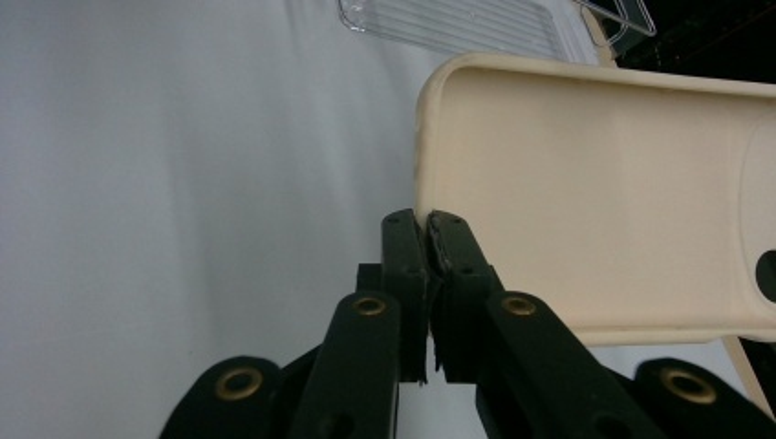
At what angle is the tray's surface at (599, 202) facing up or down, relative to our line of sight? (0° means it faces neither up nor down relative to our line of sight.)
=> down by 2°
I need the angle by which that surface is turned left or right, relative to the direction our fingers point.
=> right by 10°
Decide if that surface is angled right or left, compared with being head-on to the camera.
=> right
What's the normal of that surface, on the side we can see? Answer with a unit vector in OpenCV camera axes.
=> x=0.18, y=0.07, z=-0.98
